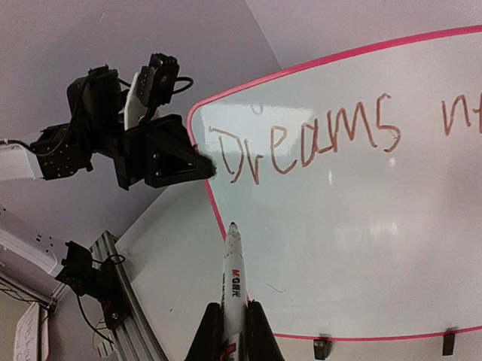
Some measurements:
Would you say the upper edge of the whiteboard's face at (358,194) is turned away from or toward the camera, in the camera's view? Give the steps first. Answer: Normal (right, down, forward): x=-0.41, y=0.33, z=-0.85
Result: toward
